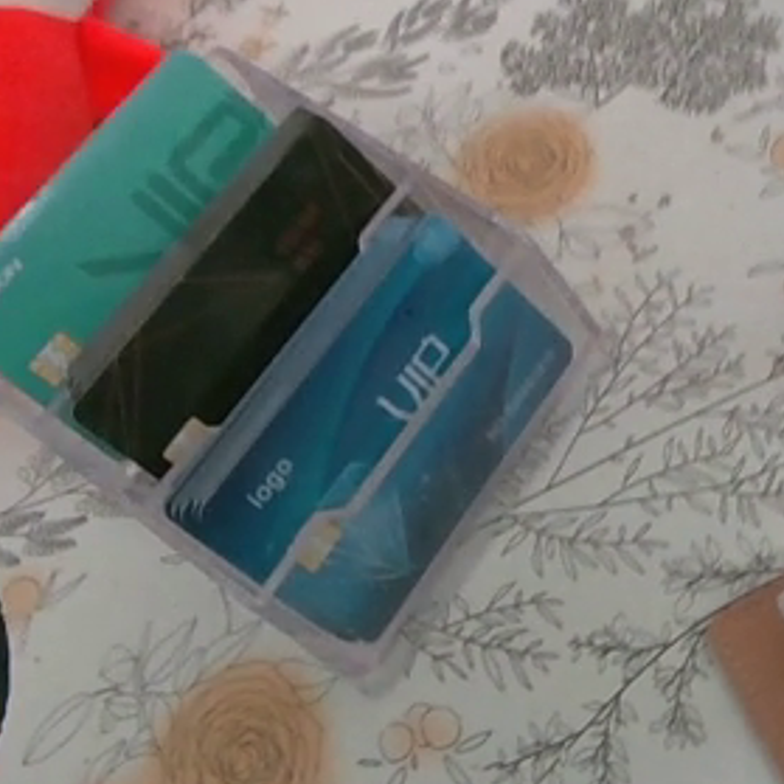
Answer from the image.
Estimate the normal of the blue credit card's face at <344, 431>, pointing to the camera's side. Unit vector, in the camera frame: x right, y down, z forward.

x=0.39, y=0.13, z=-0.91

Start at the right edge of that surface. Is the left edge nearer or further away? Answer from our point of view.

nearer

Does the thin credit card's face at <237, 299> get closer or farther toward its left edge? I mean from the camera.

closer

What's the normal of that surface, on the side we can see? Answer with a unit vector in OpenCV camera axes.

x=0.39, y=0.12, z=-0.91

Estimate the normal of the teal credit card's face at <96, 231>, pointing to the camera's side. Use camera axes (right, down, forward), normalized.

x=0.28, y=0.03, z=-0.96

